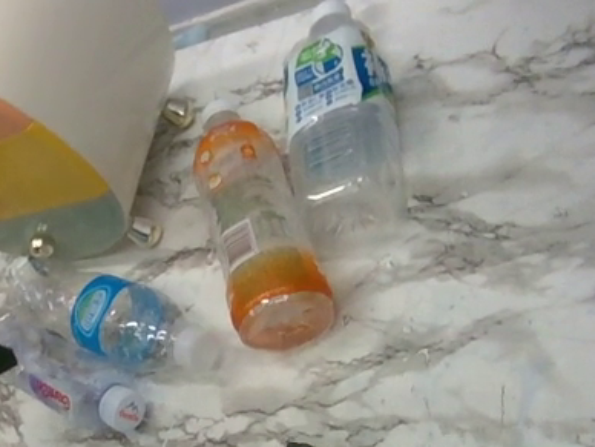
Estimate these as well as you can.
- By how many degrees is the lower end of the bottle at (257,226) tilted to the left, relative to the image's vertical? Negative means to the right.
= -16
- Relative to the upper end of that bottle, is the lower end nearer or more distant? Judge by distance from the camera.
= Nearer
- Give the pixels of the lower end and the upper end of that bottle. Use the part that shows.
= (293,347) and (220,99)
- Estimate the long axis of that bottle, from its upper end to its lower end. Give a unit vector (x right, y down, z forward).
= x=0.26, y=0.72, z=-0.65
